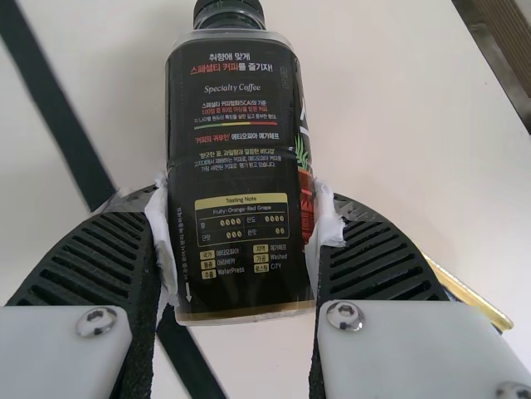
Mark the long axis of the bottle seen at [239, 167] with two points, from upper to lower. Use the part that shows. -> [235, 0] and [243, 321]
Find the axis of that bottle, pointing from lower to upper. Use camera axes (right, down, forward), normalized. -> x=-0.04, y=-0.99, z=0.16
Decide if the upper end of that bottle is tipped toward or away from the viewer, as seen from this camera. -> away from the viewer
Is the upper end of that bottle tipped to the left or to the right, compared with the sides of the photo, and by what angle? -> 1° to the left
